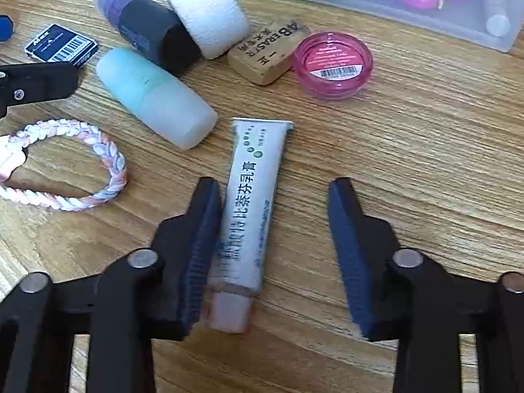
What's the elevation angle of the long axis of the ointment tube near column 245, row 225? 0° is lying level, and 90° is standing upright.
4°
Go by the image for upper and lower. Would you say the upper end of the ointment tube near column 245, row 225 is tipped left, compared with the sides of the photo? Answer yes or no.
no
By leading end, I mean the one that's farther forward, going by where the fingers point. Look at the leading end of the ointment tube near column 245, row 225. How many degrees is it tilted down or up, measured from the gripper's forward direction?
up by 39°
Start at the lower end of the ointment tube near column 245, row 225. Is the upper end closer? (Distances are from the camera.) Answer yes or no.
no
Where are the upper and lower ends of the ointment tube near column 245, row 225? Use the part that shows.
column 266, row 116 and column 224, row 332
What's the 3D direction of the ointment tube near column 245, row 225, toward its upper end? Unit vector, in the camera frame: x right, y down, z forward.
[0.16, -0.92, 0.35]
